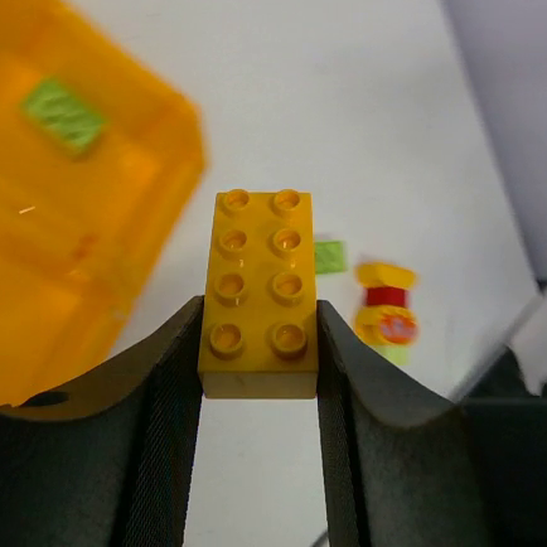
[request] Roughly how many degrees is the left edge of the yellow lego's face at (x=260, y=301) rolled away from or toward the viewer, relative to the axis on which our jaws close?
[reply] 1° toward.
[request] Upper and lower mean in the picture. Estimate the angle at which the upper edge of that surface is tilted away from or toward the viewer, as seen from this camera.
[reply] 32° away.
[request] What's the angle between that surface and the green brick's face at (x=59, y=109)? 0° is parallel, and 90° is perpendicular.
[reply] 47°.
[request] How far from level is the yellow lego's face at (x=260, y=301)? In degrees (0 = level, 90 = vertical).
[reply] 45°.
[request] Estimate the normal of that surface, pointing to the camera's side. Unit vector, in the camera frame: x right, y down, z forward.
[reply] (0.01, -0.58, -0.82)
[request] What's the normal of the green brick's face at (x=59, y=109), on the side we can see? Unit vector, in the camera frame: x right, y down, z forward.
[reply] (0.57, -0.01, -0.82)
